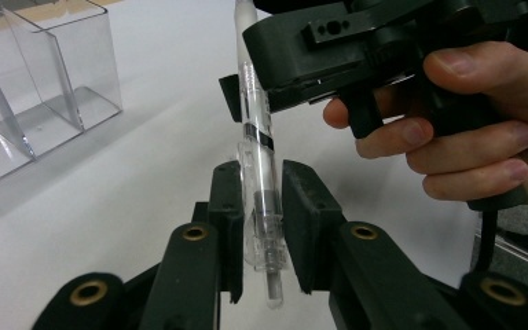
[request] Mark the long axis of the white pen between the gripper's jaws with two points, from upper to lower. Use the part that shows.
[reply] (239,0) and (274,307)
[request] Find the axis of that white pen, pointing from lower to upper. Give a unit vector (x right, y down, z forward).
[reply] x=-0.11, y=-0.93, z=0.36
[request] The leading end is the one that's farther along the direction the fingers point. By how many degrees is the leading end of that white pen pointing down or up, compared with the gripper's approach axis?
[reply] Up by 50°
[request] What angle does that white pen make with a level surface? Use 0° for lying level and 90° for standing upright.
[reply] 21°
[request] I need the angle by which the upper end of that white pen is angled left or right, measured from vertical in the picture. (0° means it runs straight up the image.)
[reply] Left by 7°
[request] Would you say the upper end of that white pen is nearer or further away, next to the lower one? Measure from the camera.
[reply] Further away
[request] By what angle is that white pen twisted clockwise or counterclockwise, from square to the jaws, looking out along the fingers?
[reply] Counterclockwise by 6°
